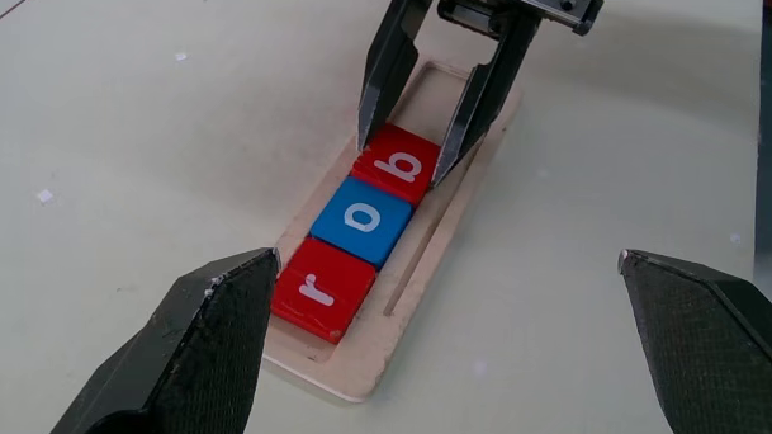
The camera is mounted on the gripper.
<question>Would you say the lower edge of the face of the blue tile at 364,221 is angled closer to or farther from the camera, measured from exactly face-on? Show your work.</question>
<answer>Normal (right, down, forward): (0.04, -0.52, -0.85)
Result: Closer.</answer>
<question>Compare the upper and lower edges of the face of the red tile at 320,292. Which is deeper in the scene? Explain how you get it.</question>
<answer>Normal (right, down, forward): (0.05, -0.54, -0.84)
Result: Upper.</answer>
